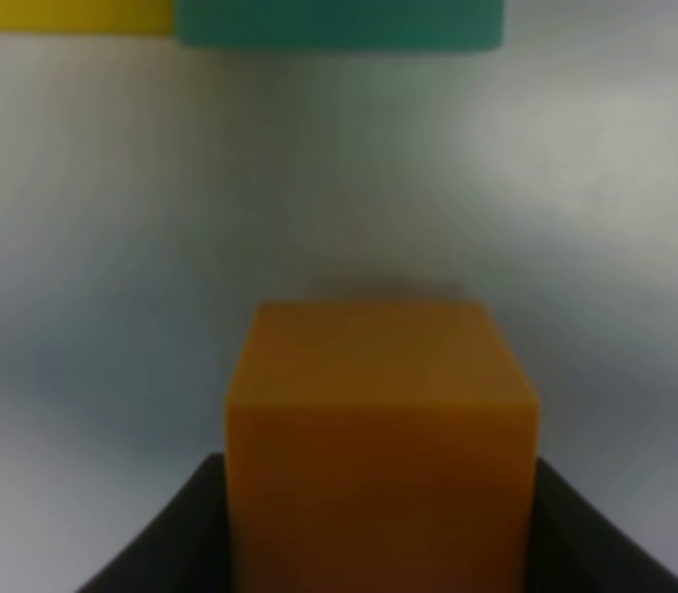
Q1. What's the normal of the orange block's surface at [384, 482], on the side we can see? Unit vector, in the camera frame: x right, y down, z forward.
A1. [0.03, 0.25, -0.97]

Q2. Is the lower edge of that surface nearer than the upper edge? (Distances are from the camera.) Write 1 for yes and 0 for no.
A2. 0

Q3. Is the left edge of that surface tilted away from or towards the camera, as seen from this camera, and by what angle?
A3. 6 degrees towards

